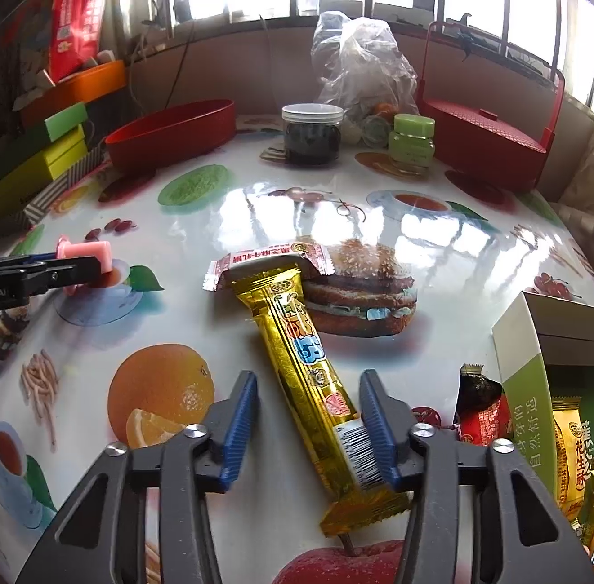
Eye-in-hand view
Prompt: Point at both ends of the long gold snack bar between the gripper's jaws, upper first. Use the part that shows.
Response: x=261, y=271 and x=375, y=525

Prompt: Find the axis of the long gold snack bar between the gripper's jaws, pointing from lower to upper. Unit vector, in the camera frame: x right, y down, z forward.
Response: [-0.35, -0.72, 0.60]

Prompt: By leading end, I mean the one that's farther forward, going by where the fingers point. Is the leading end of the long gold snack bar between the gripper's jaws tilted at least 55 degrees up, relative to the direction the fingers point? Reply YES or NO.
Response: NO

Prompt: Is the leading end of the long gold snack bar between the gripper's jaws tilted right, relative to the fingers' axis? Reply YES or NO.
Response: NO

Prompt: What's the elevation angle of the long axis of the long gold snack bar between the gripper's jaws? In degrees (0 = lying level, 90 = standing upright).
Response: 1 degree

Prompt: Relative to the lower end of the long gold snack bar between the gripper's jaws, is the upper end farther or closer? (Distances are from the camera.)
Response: farther

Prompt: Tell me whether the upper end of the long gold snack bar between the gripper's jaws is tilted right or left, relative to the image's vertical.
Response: left

